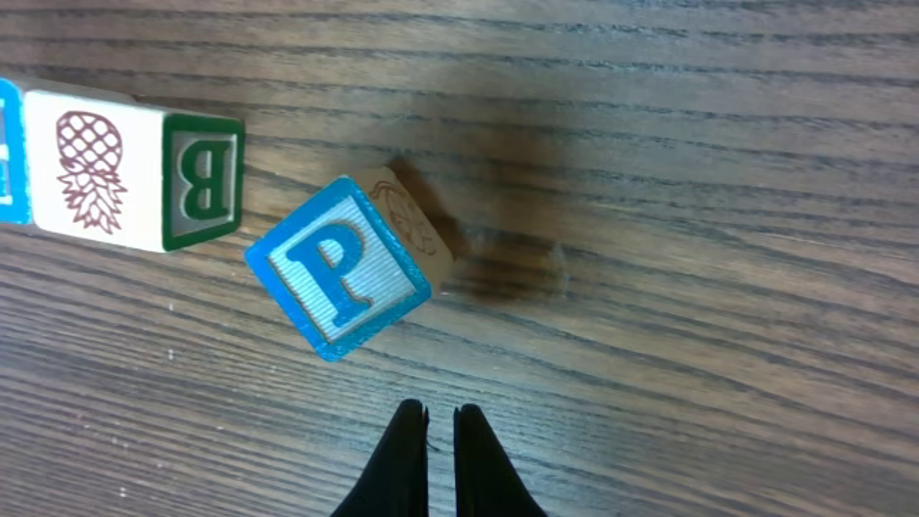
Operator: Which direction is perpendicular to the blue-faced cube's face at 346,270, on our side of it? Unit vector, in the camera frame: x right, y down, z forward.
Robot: (-0.11, 0.21, -0.97)
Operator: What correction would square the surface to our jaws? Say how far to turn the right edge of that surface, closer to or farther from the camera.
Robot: turn it farther from the camera by 6 degrees
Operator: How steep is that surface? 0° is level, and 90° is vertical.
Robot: 1 degree
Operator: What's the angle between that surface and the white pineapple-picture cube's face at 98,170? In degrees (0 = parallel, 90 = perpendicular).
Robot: 1 degree
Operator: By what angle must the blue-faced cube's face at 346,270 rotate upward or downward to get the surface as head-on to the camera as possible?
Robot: turn it up by 15 degrees
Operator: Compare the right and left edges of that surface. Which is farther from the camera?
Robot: left
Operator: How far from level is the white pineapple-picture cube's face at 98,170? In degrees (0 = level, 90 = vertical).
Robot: 2 degrees
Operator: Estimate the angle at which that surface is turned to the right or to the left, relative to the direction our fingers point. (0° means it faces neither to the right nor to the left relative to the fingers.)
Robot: left by 6 degrees
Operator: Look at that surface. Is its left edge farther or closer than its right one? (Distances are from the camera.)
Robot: farther
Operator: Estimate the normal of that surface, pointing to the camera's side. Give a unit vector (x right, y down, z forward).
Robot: (-0.09, 0.23, -0.97)
